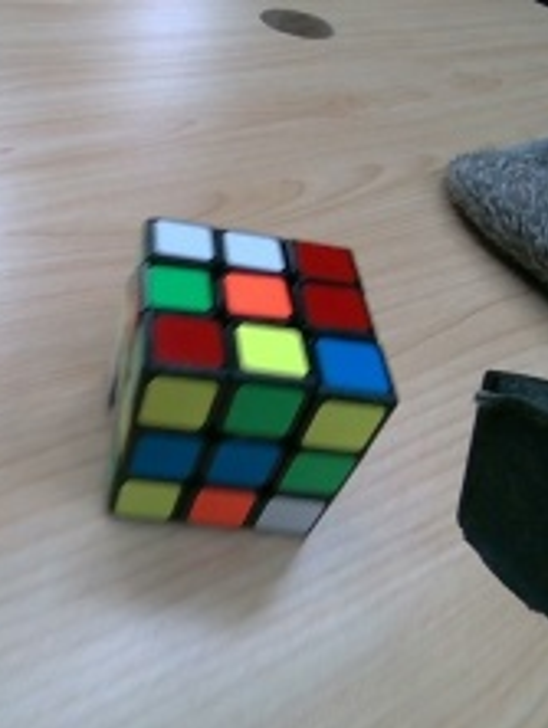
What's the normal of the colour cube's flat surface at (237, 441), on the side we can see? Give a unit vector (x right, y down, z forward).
x=0.11, y=0.67, z=-0.74
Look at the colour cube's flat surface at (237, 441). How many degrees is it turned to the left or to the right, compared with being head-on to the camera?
6 degrees right
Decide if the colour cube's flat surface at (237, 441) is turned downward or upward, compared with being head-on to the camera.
down
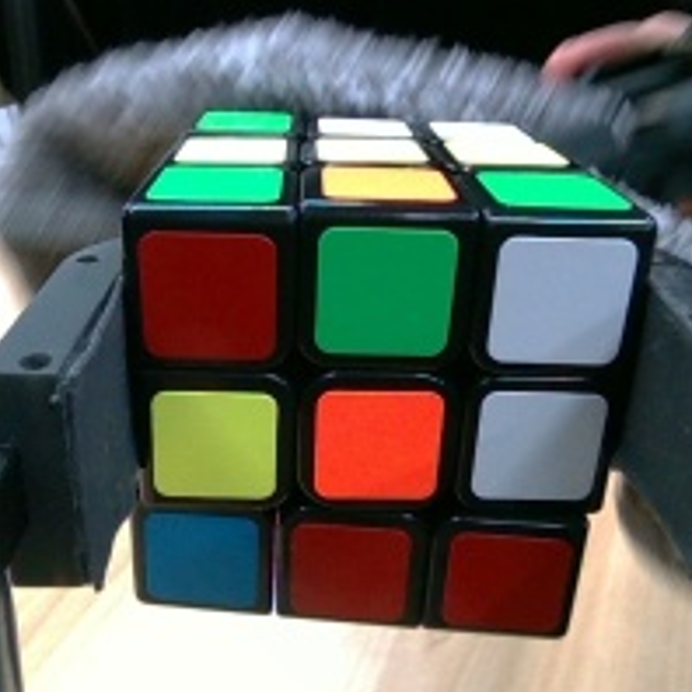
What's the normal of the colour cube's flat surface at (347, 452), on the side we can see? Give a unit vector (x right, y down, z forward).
x=-0.01, y=0.44, z=-0.90
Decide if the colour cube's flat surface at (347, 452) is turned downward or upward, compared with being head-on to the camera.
down
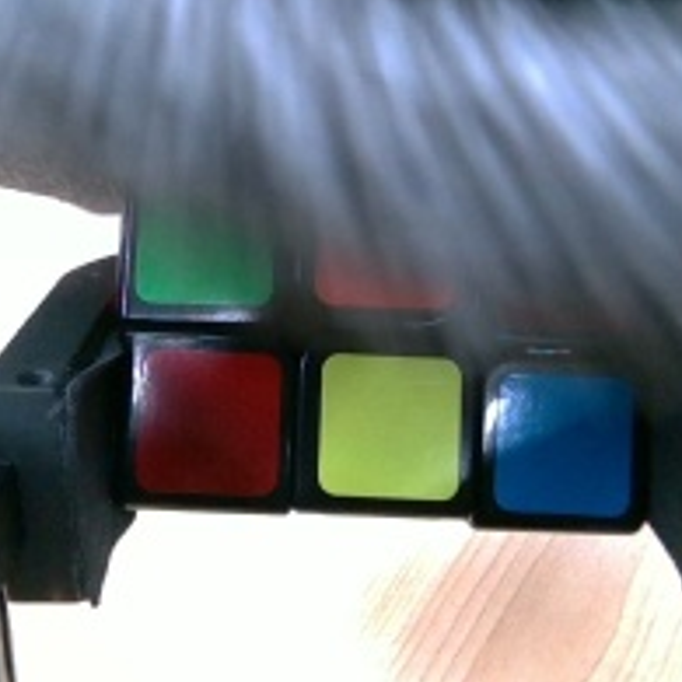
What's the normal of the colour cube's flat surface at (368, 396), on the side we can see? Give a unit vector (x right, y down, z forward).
x=0.01, y=0.12, z=-0.99
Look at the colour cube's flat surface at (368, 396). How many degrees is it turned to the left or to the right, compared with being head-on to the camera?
3 degrees right
